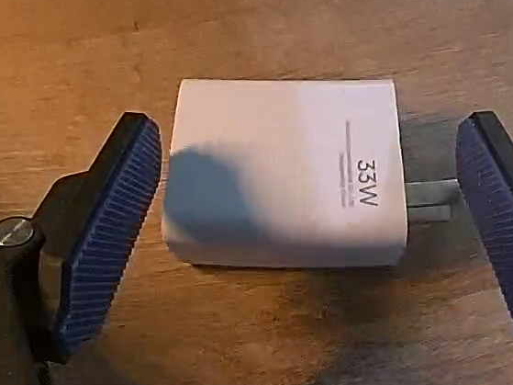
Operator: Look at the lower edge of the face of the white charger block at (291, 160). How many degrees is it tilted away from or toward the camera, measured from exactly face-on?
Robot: Toward the camera by 24°
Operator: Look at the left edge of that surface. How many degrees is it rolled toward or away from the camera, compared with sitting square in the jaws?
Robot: Away from the camera by 1°
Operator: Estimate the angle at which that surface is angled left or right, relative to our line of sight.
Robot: Left by 2°
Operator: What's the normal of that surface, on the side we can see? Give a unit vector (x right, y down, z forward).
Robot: (-0.08, -0.35, -0.93)
